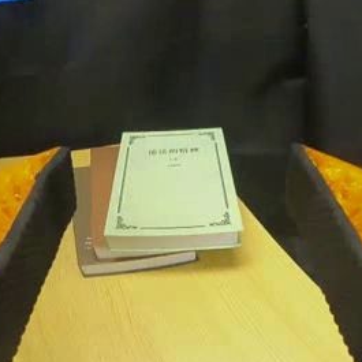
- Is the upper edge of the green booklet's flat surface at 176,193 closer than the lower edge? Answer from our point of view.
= no
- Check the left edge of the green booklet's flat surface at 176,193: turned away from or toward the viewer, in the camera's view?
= away
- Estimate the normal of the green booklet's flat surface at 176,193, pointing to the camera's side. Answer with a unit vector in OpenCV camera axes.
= [-0.13, -0.64, -0.76]
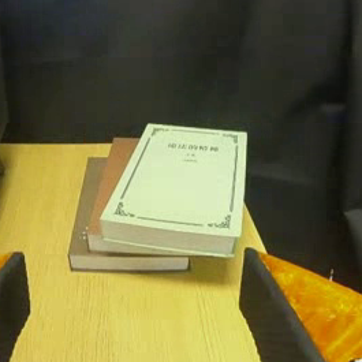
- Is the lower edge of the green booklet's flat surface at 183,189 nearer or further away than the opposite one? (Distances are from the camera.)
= nearer
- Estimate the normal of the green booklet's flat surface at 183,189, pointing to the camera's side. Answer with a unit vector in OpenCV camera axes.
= [-0.04, -0.72, -0.70]
